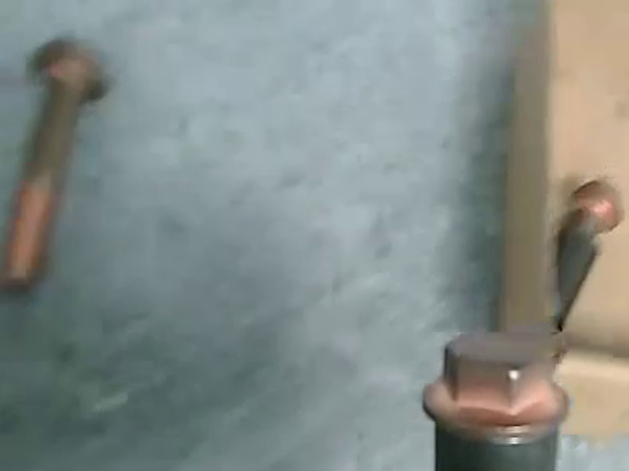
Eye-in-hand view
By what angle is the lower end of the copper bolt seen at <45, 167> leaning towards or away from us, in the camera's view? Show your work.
Ends: lower <11, 288>; upper <81, 44>
Axis, upper to lower (right, down, forward): (-0.13, 0.86, -0.49)
Result: 30° towards us
